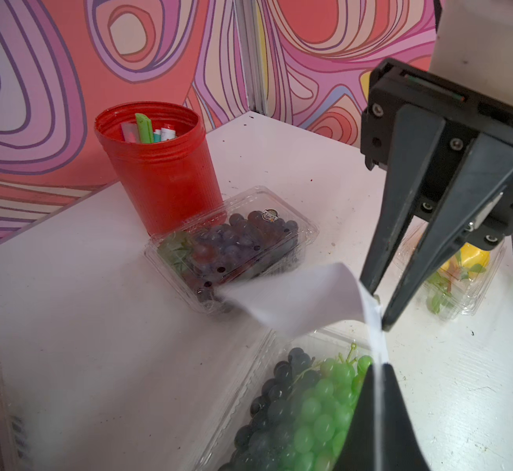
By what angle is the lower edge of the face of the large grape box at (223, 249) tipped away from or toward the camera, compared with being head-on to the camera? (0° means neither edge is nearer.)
toward the camera by 45 degrees
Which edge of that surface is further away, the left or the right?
the left edge
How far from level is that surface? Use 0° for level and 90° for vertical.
6 degrees
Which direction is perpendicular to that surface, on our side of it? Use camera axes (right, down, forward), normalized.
(-0.23, -0.70, -0.68)
